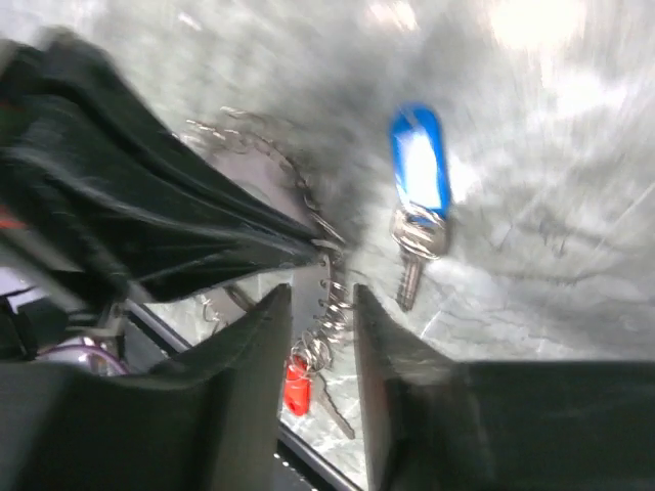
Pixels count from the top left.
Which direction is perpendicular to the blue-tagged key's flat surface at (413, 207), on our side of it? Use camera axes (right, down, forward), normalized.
x=-0.67, y=0.32, z=-0.67
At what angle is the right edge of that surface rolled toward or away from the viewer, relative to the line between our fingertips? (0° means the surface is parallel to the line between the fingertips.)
Toward the viewer by 40°.
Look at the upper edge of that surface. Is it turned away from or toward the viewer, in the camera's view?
Toward the viewer.
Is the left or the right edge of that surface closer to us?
The right edge.
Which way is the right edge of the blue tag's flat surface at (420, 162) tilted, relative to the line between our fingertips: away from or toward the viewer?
Toward the viewer.
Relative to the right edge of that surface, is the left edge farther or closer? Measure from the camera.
Farther.
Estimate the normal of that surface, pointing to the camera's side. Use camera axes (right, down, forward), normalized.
x=-0.66, y=0.27, z=-0.70
